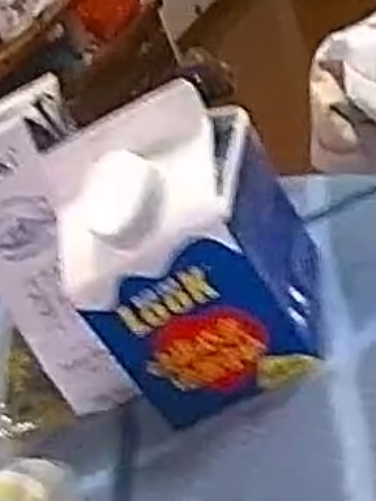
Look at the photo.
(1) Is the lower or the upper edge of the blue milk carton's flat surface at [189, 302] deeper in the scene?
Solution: lower
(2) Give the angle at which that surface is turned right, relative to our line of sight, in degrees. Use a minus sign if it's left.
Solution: -8
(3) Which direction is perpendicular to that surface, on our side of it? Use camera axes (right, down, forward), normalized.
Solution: (-0.12, 0.57, -0.81)
